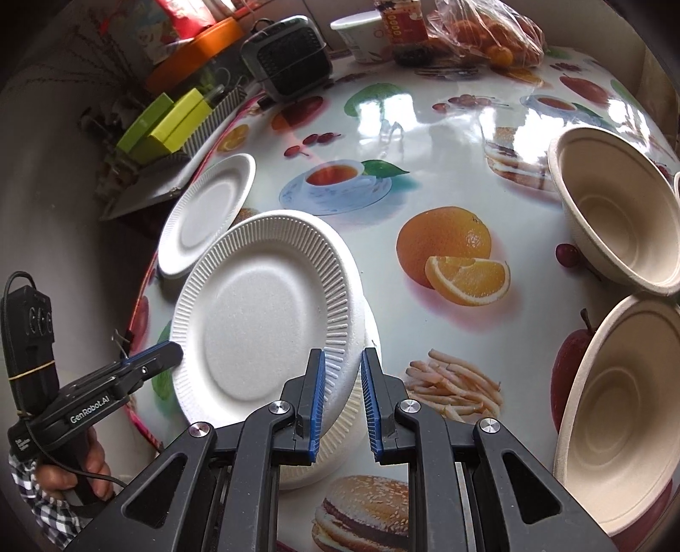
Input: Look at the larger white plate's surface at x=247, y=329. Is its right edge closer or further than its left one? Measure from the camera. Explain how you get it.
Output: Normal (right, down, forward): [-0.41, -0.37, -0.83]
Result: closer
